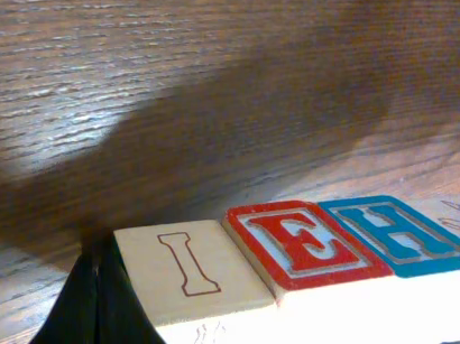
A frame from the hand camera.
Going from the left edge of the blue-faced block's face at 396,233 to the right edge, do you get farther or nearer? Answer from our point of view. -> farther
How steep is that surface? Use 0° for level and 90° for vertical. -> 89 degrees
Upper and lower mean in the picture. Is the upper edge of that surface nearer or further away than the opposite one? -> further away
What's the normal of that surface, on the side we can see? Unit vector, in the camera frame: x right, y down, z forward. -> [0.21, -0.88, -0.43]
